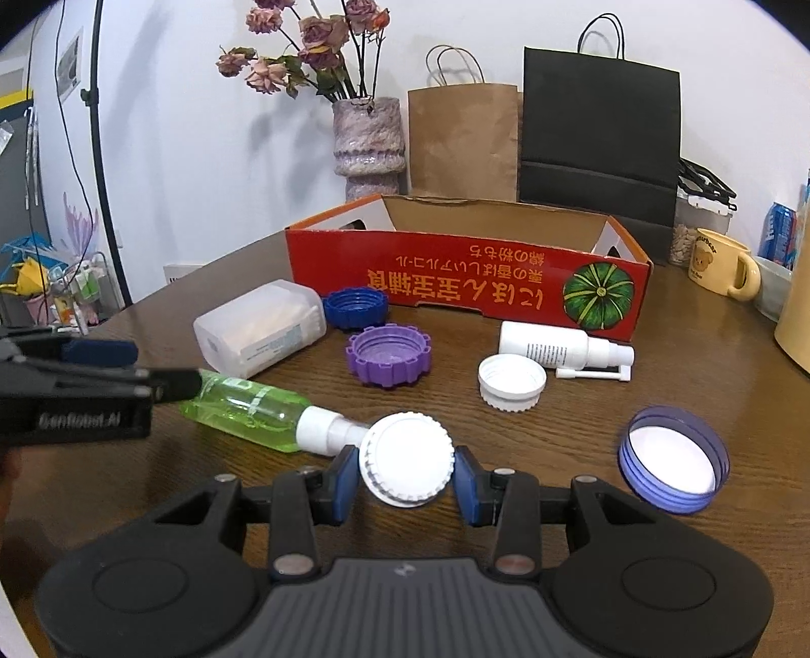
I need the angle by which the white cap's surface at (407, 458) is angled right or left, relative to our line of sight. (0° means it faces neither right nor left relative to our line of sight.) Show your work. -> Normal (right, down, forward): [0.17, -0.51, -0.84]
Result: Right by 10 degrees
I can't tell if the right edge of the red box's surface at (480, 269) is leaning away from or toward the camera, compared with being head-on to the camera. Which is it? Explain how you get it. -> Normal (right, down, forward): [-0.34, 0.49, -0.80]
Result: Toward
